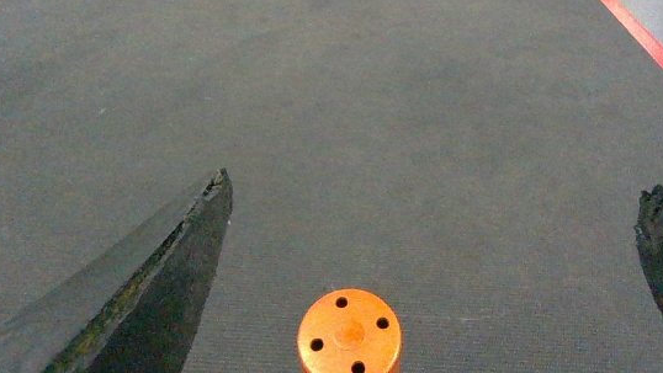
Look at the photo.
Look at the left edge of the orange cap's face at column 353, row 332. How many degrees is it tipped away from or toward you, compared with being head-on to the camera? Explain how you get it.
Normal (right, down, forward): (-0.03, -0.73, -0.68)
Result: 0°

